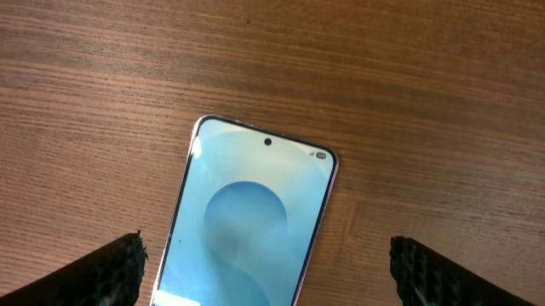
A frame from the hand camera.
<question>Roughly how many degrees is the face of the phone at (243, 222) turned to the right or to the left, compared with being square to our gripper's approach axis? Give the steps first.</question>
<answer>Normal (right, down, forward): (0.01, 0.07, -1.00)
Fingers: (0.00, -0.44, 0.90)
Result: 1 degree right</answer>
